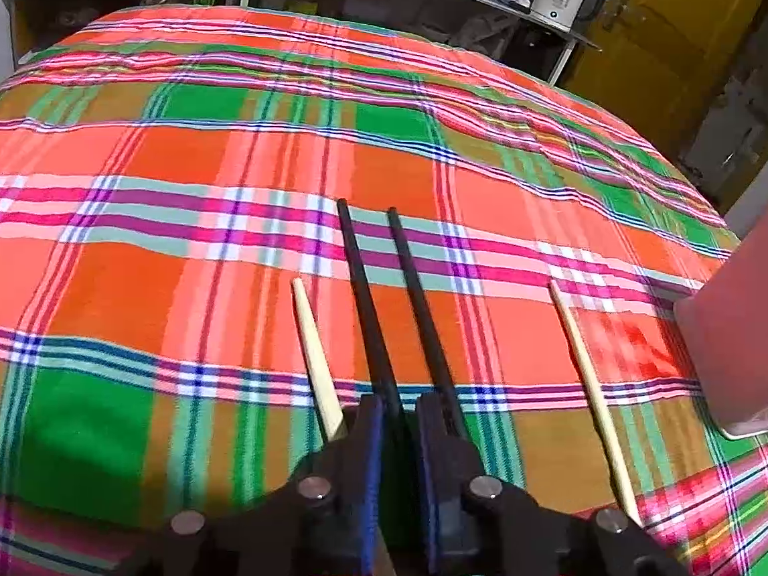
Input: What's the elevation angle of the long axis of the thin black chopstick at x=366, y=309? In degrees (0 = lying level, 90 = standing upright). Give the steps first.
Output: Ends: lower x=393, y=420; upper x=340, y=199
Axis, upper to lower (right, down, forward): [0.22, 0.80, -0.55]
Up: [0.28, -0.59, -0.76]
Result: 0°
